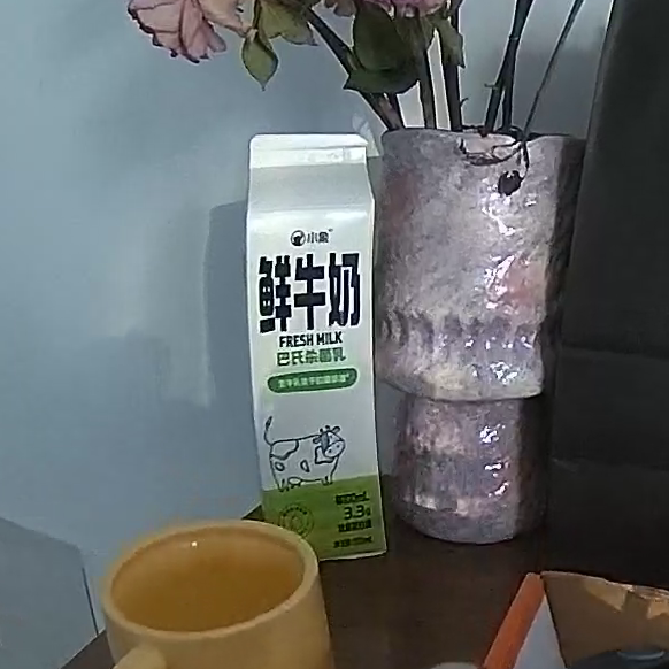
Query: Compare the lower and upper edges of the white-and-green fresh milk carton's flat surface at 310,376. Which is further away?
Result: lower
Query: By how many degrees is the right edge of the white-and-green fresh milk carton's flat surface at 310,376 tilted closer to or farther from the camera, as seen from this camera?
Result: farther by 6°
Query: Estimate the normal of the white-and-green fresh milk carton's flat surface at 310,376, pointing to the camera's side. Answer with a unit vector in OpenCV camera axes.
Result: [0.12, 0.20, -0.97]
